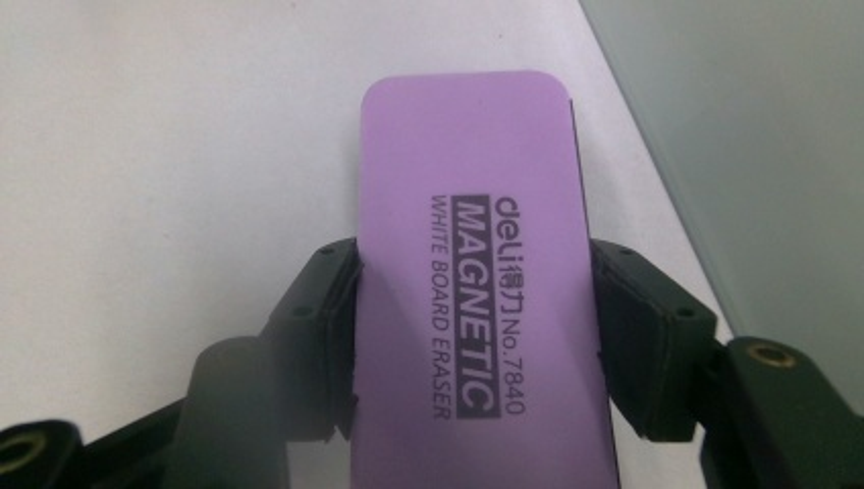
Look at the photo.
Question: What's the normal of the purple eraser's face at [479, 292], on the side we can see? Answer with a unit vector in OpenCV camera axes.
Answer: x=-0.06, y=-0.27, z=-0.96

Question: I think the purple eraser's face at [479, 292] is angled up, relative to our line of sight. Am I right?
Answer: yep

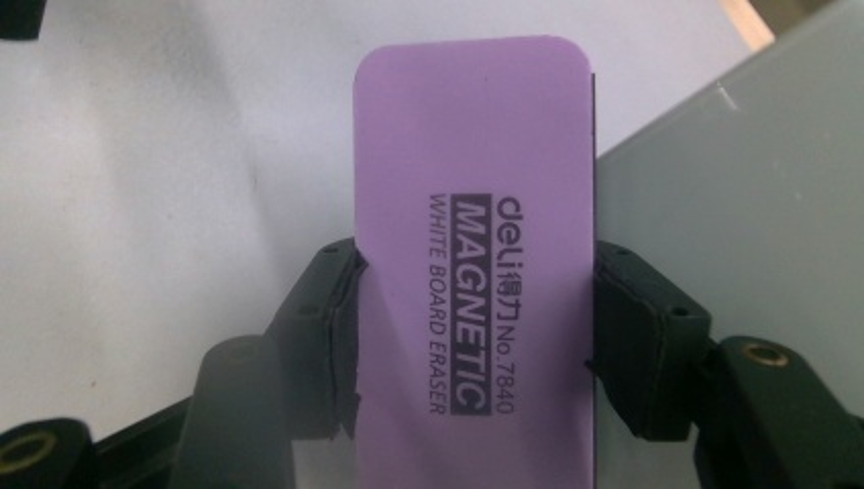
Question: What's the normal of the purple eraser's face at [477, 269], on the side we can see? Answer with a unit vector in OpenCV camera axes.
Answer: x=-0.11, y=-0.06, z=-0.99

